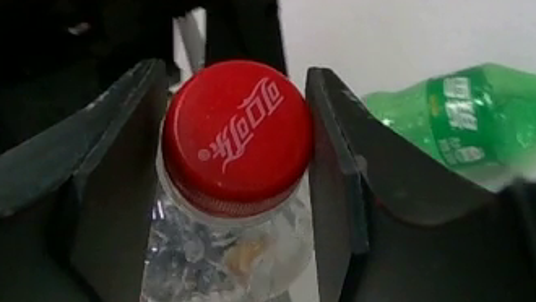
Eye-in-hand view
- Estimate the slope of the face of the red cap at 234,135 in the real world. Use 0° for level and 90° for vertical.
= 50 degrees
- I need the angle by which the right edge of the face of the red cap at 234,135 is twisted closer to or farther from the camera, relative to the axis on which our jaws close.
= farther by 5 degrees
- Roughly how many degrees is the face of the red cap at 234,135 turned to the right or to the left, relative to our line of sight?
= right by 3 degrees
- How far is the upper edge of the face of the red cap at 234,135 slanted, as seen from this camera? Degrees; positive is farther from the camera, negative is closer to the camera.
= 21
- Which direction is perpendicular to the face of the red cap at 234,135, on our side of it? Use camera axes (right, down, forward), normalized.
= x=0.10, y=-0.34, z=-0.94
